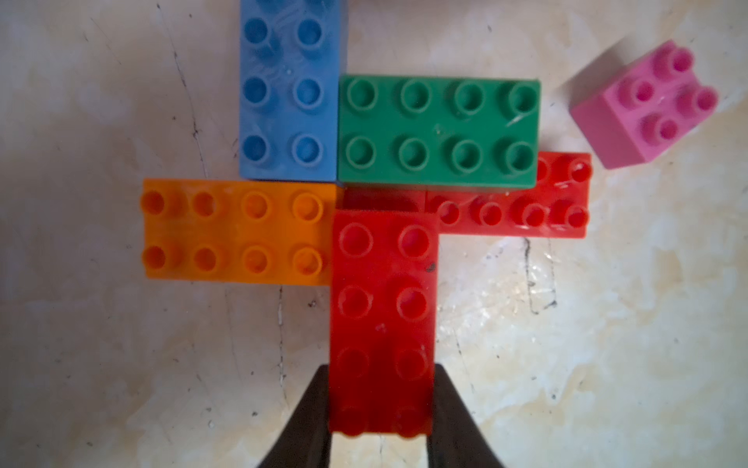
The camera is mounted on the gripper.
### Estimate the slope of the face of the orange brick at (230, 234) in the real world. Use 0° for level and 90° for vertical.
1°

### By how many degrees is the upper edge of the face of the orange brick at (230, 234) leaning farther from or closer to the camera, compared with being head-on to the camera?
6° closer to the camera

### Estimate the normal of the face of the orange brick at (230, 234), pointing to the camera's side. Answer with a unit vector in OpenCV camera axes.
[-0.03, 0.08, -1.00]

